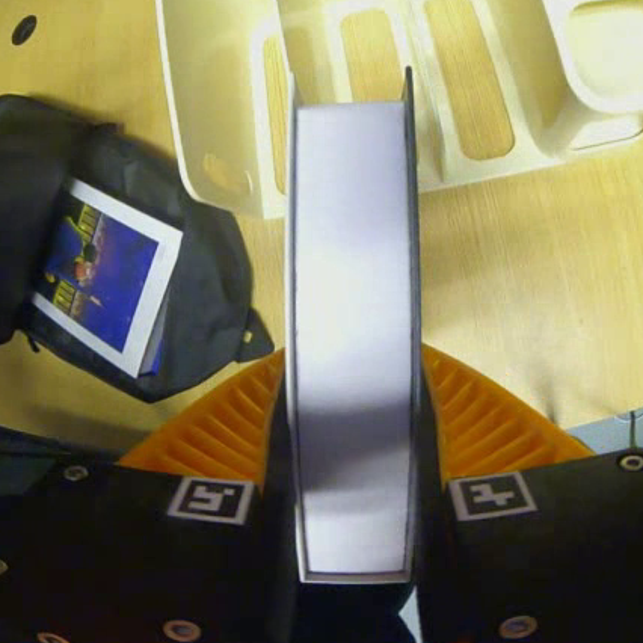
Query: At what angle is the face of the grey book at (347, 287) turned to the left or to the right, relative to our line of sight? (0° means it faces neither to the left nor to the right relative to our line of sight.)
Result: to the left by 3°
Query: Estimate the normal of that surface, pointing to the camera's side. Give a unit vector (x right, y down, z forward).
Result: (-0.10, 0.07, -0.99)
